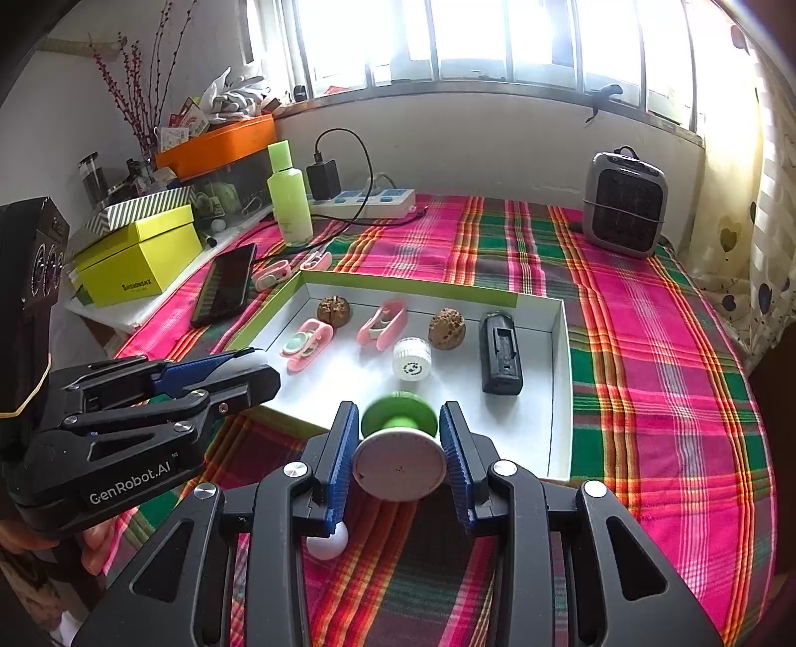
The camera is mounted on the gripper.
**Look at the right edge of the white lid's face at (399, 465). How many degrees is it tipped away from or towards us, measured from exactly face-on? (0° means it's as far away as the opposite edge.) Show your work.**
Normal (right, down, forward): x=0.01, y=0.23, z=-0.97
Result: Away by 1°

